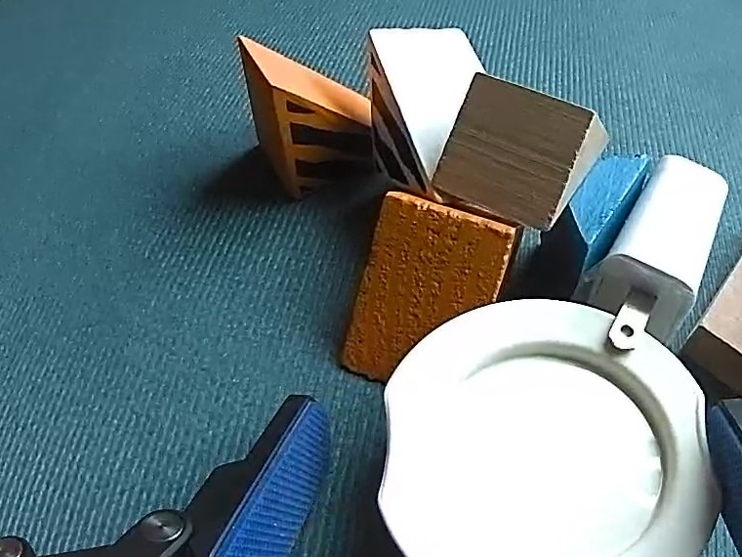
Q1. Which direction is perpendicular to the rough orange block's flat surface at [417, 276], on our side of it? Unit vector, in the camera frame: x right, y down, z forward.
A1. x=-0.33, y=0.12, z=-0.94

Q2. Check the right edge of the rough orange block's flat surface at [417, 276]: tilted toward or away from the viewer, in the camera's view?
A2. Toward the viewer

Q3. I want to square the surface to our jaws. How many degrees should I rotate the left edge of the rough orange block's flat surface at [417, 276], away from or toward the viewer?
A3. Turn it toward the viewer by 7 degrees

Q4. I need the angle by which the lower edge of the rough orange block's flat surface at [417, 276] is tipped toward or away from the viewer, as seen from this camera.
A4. Away from the viewer by 7 degrees

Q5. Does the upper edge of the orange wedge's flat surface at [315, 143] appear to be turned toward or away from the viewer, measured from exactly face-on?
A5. Toward the viewer

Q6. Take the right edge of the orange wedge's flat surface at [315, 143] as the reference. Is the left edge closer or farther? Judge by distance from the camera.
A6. Closer

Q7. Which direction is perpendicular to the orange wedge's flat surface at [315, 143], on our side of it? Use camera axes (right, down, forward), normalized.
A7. x=0.51, y=0.68, z=-0.54

